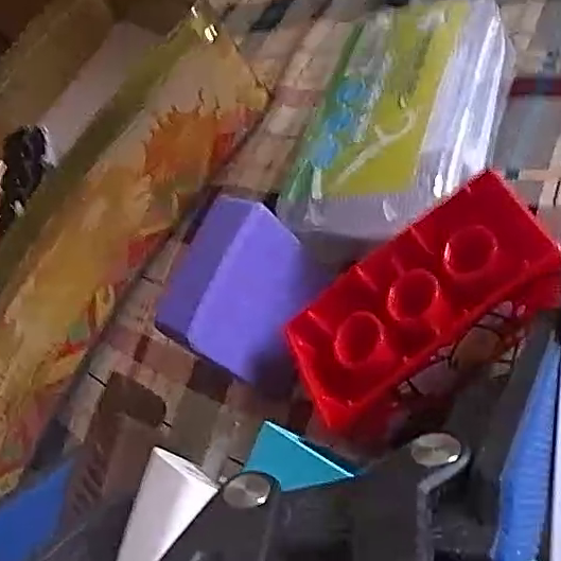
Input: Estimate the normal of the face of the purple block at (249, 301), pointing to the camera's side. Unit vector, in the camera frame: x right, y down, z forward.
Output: [0.55, 0.11, -0.83]
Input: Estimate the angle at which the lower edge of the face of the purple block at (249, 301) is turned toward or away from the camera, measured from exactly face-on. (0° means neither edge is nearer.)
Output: away by 9°
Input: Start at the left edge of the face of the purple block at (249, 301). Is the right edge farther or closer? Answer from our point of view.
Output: farther
